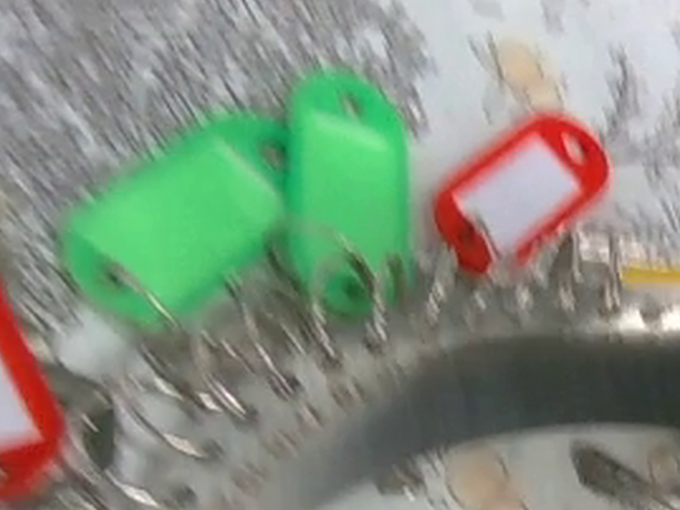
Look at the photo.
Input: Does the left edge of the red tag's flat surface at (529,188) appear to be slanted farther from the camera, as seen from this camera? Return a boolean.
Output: false
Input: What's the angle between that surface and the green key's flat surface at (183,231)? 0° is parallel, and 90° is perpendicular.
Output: 2°
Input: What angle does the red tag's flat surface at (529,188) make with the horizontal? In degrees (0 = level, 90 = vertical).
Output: 3°
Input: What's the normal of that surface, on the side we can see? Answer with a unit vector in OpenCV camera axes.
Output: x=0.27, y=-0.36, z=-0.89
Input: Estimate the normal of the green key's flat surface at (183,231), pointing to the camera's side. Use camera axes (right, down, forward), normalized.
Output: x=0.28, y=-0.40, z=-0.87
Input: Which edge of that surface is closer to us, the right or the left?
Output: left
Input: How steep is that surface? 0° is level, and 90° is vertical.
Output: 2°
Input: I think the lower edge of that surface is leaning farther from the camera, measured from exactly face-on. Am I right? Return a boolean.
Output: false
